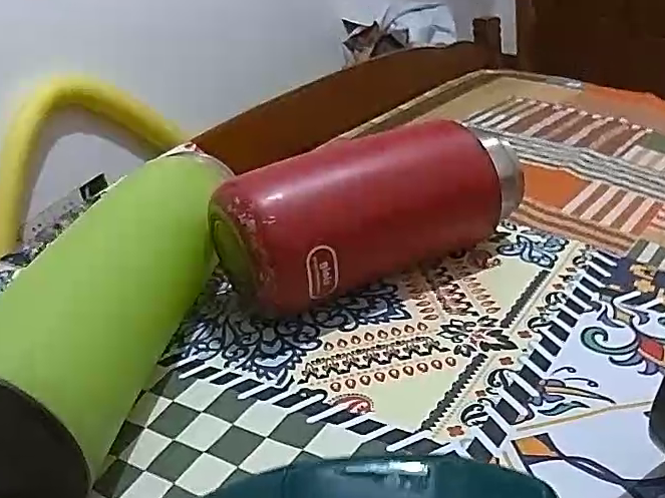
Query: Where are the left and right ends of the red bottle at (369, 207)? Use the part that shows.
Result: (222, 265) and (519, 163)
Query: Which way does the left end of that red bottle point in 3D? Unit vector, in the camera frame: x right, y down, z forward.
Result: x=-0.86, y=0.35, z=-0.36
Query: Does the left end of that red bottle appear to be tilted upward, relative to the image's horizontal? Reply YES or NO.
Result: NO
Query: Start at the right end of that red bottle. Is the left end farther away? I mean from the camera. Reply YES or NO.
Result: NO
